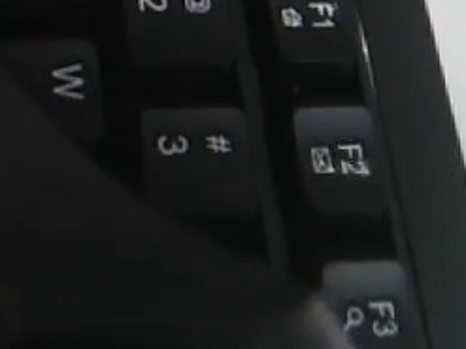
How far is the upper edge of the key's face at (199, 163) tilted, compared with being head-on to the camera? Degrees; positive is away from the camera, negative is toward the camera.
5
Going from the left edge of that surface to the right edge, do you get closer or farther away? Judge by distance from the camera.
farther away
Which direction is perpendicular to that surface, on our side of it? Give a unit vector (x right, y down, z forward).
x=0.38, y=-0.07, z=-0.92
